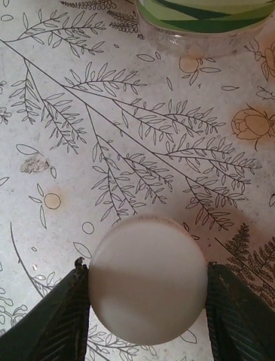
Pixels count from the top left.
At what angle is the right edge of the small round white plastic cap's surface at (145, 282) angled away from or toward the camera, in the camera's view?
Away by 2°.
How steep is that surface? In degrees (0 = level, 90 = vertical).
2°.
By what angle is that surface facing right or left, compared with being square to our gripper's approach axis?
Right by 2°.
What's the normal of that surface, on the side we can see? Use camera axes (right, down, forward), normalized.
(0.00, -0.03, -1.00)
